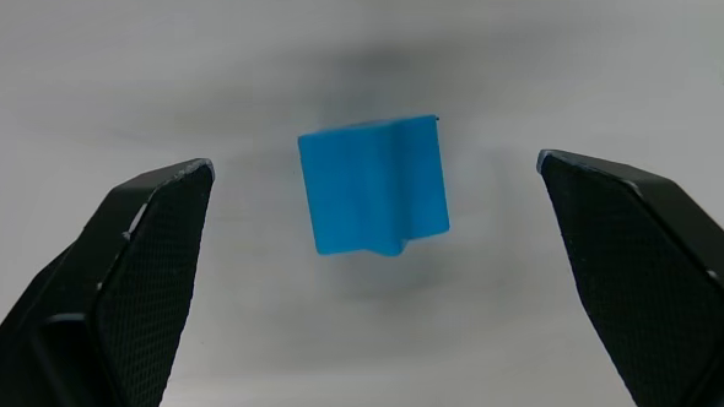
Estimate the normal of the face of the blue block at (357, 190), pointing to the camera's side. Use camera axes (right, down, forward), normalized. [0.05, 0.20, -0.98]
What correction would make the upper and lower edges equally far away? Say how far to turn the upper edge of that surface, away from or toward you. Turn it away from me by 10 deg.
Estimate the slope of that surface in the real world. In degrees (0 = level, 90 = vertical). 7 deg.
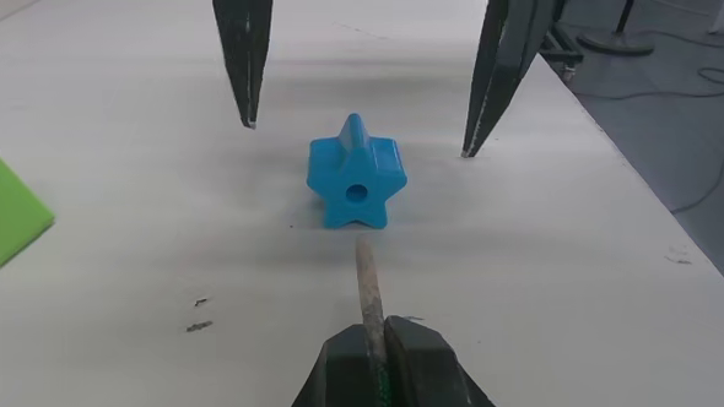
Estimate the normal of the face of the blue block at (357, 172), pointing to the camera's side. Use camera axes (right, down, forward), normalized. [0.03, 0.51, -0.86]
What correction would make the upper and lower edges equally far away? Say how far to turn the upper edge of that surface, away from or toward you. Turn it away from me by 27 deg.
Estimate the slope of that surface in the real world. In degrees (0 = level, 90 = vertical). 88 deg.
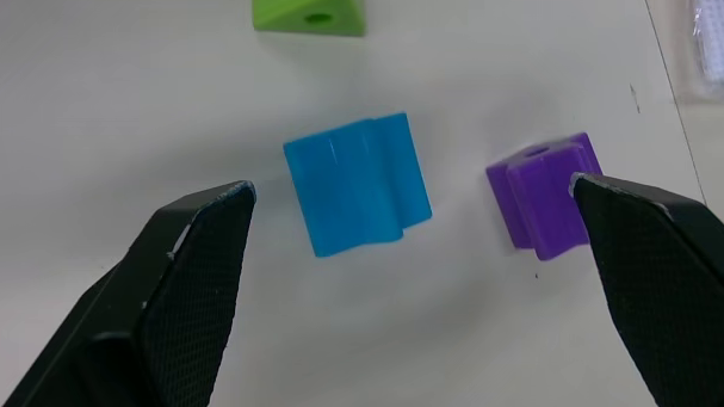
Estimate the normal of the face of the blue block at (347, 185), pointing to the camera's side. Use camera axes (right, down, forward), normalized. [-0.01, 0.04, -1.00]
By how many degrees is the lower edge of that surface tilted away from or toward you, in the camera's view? 0 deg.
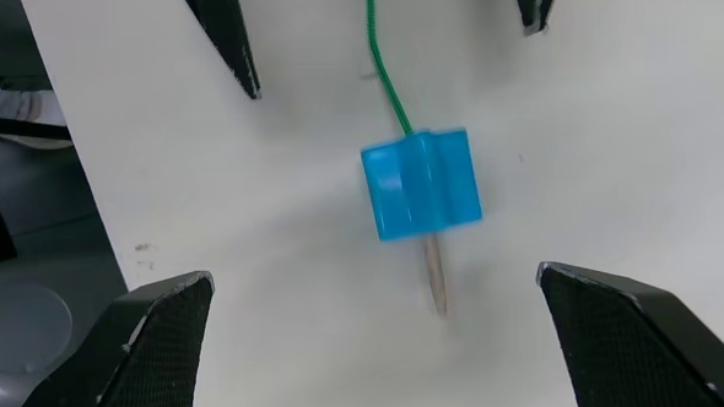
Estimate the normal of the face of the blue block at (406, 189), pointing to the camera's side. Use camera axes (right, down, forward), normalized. [-0.11, 0.00, -0.99]
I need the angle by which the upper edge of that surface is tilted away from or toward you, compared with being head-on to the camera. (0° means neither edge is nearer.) Away by 2 deg.
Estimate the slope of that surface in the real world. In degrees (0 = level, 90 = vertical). 12 deg.
